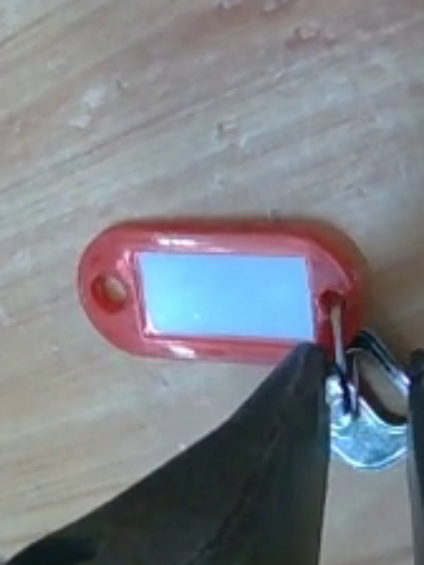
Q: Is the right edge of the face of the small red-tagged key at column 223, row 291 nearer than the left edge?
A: yes
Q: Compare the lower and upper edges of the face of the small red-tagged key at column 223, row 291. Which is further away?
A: the lower edge
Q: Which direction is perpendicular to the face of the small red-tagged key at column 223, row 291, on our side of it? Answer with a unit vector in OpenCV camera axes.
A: x=-0.45, y=0.36, z=-0.82
